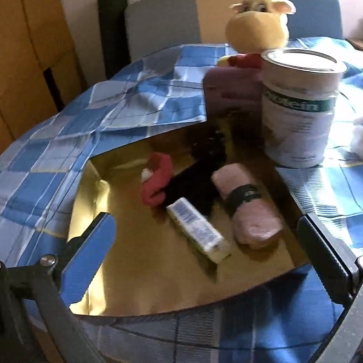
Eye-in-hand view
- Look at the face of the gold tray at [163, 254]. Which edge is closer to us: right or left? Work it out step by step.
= Normal (right, down, forward): (-0.24, -0.66, -0.71)
Result: Right
